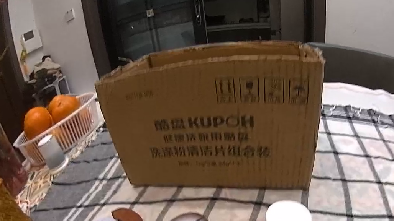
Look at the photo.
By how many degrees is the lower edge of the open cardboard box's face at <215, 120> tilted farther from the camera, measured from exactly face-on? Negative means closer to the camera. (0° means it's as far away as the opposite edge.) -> 28
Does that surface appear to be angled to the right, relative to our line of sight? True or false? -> False.
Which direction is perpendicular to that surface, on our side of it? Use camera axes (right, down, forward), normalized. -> x=-0.27, y=0.42, z=-0.87
